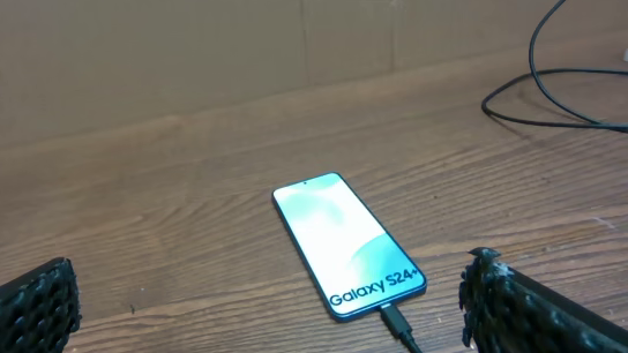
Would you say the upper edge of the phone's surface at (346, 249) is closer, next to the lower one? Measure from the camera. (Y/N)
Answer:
N
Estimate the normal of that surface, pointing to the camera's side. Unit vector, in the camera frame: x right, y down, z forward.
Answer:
x=-0.09, y=-0.81, z=-0.59
